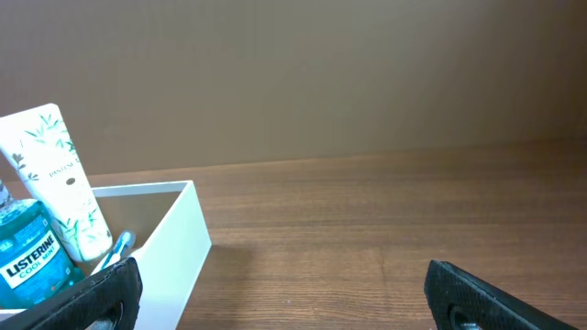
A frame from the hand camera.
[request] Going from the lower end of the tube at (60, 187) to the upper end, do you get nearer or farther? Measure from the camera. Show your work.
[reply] Ends: upper (22, 108); lower (94, 258)
Axis, lower to upper (right, down, forward): (-0.17, -0.93, -0.33)
Result: nearer
